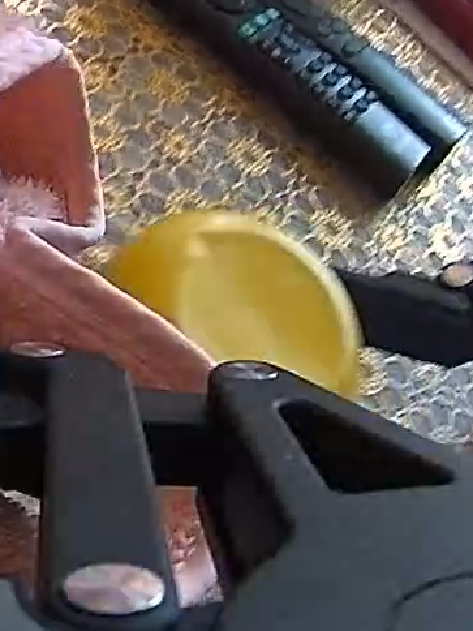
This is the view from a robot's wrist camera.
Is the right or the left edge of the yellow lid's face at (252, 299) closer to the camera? left
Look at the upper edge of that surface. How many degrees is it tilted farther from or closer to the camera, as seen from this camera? 24 degrees farther
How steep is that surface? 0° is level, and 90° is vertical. 14 degrees
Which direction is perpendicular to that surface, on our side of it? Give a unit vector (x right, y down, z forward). (0.40, -0.36, -0.84)
